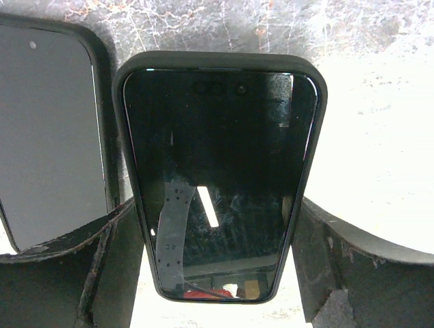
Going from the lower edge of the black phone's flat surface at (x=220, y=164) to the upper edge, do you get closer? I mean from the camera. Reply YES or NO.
YES
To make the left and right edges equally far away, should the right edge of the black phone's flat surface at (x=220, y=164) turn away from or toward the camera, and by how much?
Turn it away from the camera by 2 degrees.
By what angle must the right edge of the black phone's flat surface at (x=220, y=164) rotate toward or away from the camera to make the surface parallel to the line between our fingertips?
Turn it away from the camera by 2 degrees.
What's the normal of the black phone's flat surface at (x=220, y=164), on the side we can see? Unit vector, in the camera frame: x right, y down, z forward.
x=-0.05, y=0.50, z=-0.87
